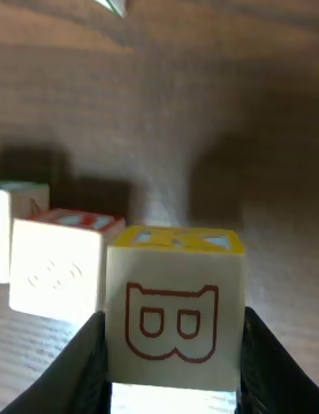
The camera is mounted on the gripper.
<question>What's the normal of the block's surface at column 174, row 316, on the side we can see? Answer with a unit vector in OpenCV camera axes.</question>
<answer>(-0.07, 0.02, -1.00)</answer>
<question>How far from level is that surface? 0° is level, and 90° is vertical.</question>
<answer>9°</answer>
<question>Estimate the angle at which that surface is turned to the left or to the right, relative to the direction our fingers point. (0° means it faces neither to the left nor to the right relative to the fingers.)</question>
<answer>left by 3°</answer>
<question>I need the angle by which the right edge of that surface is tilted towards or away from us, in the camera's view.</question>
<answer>towards by 2°</answer>
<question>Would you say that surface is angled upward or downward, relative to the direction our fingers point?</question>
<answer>up</answer>
